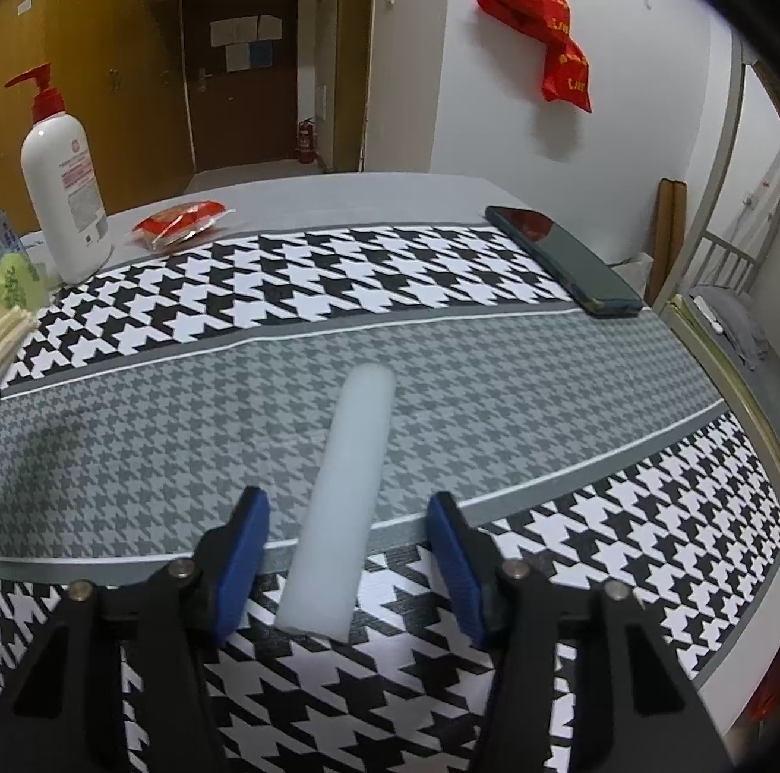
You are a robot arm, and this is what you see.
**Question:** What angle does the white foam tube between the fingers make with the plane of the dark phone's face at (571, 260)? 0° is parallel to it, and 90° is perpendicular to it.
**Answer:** 0°

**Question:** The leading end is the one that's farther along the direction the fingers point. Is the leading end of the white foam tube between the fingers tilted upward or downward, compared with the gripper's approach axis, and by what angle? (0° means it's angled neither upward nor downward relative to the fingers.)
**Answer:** up by 38°

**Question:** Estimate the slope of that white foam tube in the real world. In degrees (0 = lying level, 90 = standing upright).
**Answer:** 1°

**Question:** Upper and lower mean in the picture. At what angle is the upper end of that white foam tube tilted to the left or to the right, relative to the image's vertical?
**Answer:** right by 13°

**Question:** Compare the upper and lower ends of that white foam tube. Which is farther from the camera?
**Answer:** upper

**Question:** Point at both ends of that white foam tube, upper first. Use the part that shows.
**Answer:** (372, 363) and (311, 637)

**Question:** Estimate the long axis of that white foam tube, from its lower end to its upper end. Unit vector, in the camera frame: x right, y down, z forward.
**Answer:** [0.12, -0.75, 0.65]

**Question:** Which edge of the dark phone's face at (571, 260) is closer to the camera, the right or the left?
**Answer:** left

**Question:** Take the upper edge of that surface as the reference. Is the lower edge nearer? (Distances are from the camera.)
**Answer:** yes

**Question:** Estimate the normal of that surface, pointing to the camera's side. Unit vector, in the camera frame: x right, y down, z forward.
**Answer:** [0.10, -0.65, -0.75]

